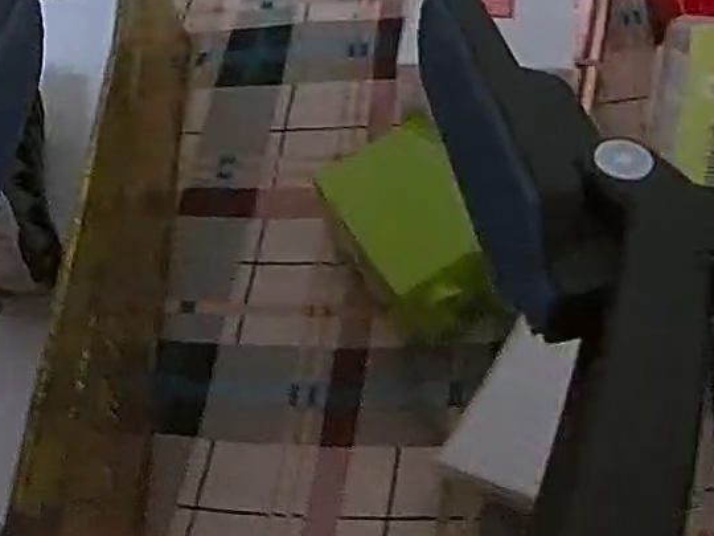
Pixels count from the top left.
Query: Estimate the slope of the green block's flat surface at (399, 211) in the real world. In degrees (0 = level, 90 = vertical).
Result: 1 degree
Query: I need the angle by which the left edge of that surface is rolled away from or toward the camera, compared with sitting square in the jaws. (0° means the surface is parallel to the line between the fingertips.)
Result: 15 degrees away
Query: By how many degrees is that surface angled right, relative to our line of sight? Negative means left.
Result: -8
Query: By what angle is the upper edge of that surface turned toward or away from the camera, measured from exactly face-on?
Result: 32 degrees away
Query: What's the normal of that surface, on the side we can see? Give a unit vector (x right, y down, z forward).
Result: [-0.15, -0.47, -0.87]
